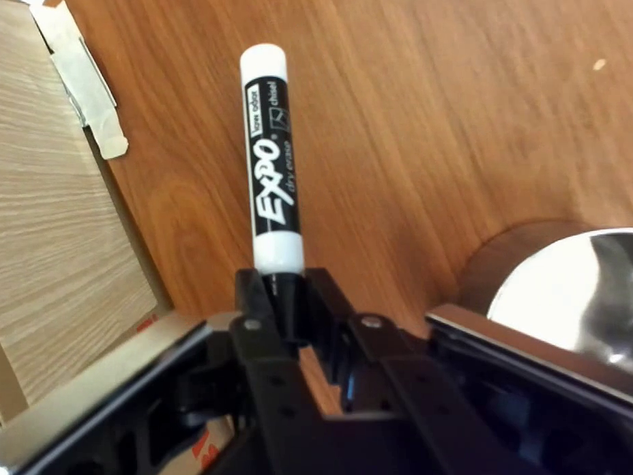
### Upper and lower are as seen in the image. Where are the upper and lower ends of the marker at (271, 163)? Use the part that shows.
(263, 43) and (279, 274)

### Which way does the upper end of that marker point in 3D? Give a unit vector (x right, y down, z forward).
x=-0.09, y=-0.95, z=0.30

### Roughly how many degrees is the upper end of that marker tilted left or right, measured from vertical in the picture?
4° left.

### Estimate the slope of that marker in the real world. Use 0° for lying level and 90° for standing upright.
23°.

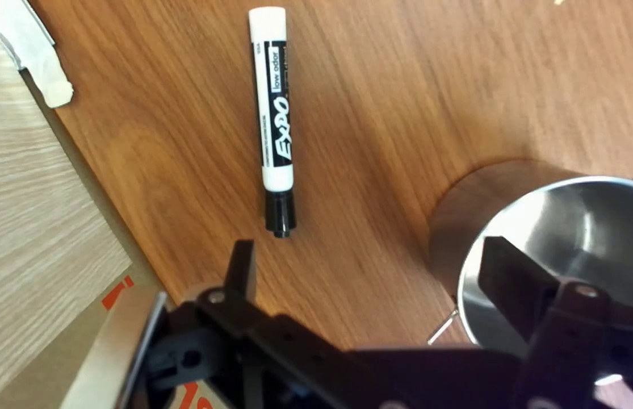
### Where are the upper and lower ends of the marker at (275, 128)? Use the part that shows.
(266, 6) and (282, 237)

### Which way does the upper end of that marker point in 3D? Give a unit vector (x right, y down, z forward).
x=-0.04, y=-0.95, z=-0.32

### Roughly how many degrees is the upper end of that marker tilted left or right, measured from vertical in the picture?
4° left.

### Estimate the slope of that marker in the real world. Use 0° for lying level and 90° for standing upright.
3°.

